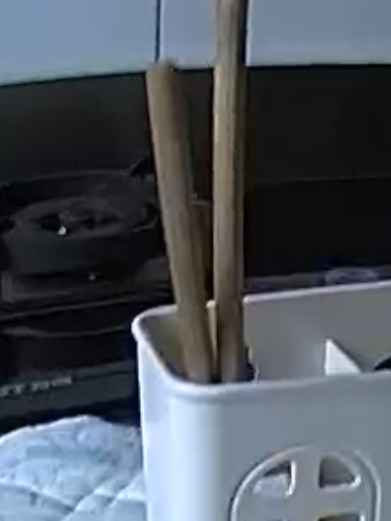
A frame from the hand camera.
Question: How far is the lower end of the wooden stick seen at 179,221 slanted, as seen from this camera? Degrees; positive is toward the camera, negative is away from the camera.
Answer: -42

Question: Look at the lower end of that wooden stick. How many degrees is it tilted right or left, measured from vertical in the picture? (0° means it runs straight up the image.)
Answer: 8° right

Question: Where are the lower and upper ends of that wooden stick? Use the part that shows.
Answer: 203,383 and 159,59

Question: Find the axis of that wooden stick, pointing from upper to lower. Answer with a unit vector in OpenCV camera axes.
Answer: (0.10, 0.72, 0.68)

